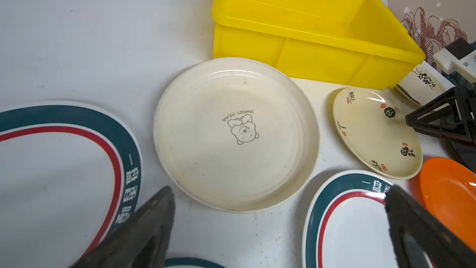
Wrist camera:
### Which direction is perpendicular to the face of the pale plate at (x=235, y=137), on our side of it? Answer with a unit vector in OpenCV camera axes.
[0.17, -0.51, -0.85]

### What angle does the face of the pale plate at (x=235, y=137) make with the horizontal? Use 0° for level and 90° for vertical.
1 deg

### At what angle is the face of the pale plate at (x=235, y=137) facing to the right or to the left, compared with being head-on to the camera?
11 deg right

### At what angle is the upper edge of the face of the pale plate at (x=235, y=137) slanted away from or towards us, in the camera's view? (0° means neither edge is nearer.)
30 deg away

